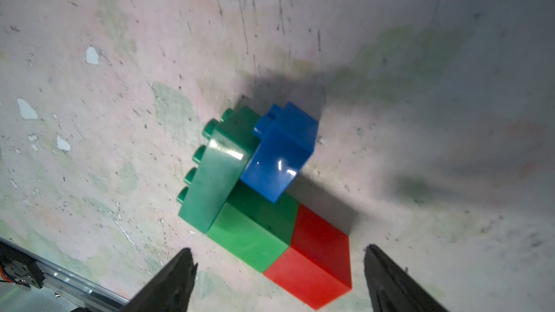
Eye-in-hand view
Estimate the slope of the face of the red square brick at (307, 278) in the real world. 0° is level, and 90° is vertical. 1 deg
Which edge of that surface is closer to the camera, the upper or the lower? Upper
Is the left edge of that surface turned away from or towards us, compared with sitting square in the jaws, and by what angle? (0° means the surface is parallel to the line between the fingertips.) 14 deg away
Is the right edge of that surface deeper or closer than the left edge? Closer
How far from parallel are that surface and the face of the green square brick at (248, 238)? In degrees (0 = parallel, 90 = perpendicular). 2 deg
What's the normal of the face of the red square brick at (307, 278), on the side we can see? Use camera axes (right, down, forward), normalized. (-0.23, 0.47, -0.85)
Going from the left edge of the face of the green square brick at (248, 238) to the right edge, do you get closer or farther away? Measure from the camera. Closer
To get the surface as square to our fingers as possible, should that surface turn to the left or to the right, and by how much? Turn it 12 deg right
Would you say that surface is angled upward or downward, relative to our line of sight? Down
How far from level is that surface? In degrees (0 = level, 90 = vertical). 2 deg
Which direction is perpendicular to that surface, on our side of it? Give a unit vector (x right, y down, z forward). (-0.20, 0.49, -0.85)
